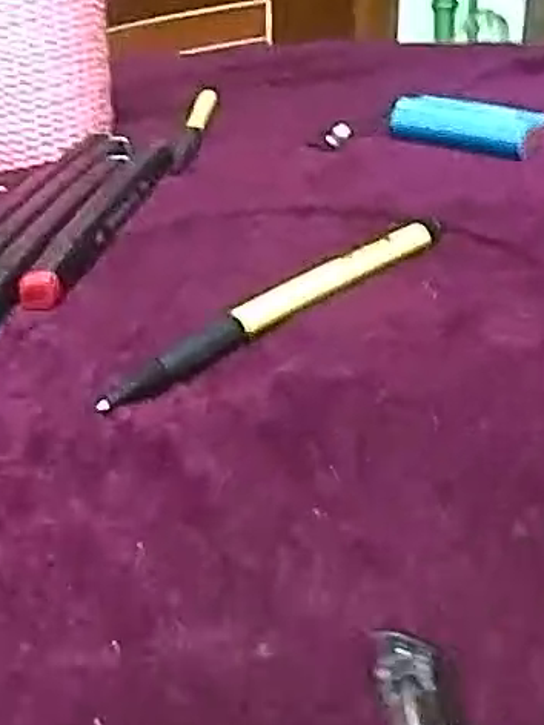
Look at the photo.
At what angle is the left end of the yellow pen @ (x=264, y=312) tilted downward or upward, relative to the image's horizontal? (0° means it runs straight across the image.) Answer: 29 degrees down
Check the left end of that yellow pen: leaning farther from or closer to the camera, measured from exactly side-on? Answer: closer
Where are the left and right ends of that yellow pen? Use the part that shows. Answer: (x=99, y=412) and (x=437, y=227)
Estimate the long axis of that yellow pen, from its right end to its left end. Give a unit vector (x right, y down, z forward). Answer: (-0.69, 0.42, -0.59)
